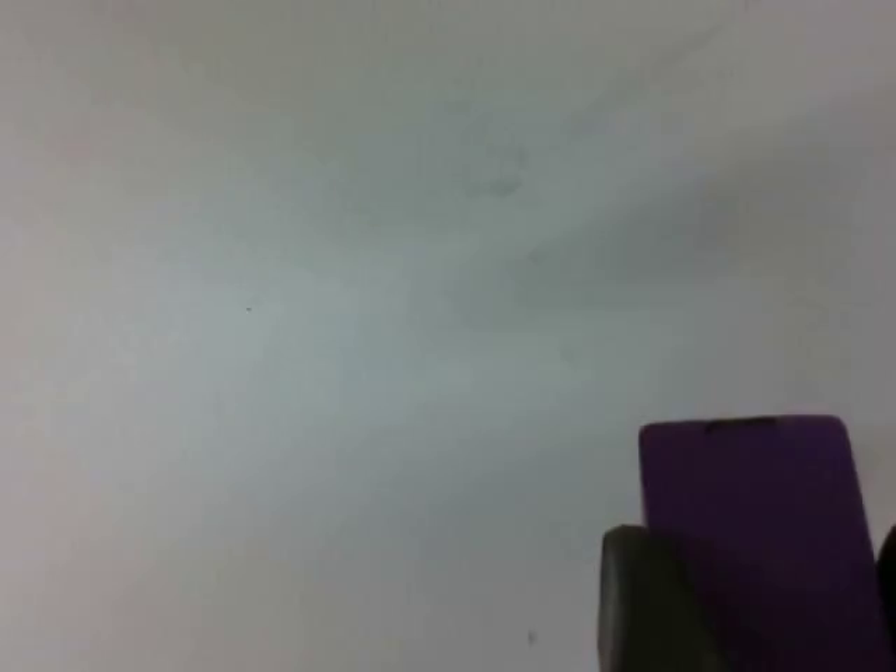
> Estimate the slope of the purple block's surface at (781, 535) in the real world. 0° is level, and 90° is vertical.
57°
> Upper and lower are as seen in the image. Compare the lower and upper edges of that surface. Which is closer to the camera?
the lower edge
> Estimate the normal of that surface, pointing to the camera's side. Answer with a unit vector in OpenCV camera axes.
[-0.02, -0.55, -0.84]
